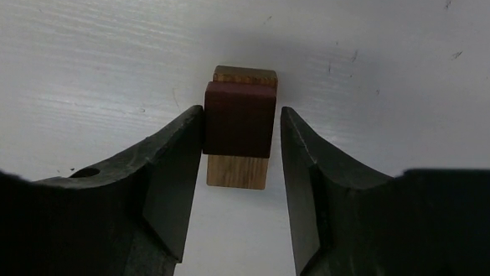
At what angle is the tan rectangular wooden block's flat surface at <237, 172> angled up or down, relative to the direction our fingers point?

31° up

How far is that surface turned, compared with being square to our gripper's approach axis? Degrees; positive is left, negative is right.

0

